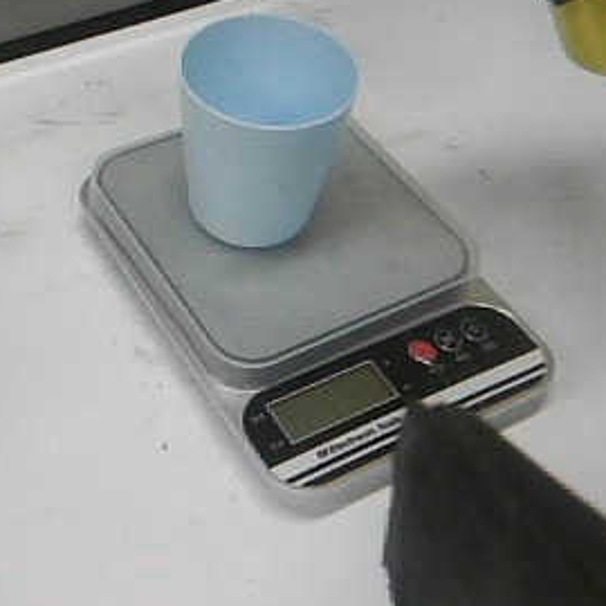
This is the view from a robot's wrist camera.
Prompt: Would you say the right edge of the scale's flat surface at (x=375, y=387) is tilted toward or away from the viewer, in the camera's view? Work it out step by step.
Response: Normal (right, down, forward): x=0.21, y=-0.55, z=-0.81
Result: away from the viewer

